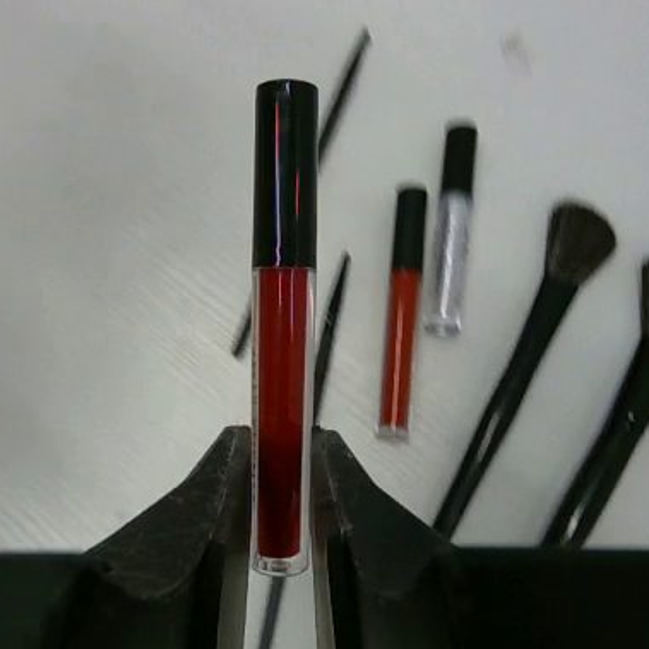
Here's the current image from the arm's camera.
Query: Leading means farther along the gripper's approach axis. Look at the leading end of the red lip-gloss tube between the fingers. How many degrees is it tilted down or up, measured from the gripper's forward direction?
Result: up by 42 deg
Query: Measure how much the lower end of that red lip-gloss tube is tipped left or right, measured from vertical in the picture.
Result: left by 1 deg
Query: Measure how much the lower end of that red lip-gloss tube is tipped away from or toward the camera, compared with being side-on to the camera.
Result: toward by 1 deg
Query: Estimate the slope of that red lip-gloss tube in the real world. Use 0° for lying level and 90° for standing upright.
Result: 15 deg
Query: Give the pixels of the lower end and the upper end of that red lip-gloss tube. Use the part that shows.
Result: column 282, row 576 and column 287, row 81
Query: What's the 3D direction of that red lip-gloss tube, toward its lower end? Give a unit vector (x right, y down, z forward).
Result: (-0.01, 1.00, -0.02)
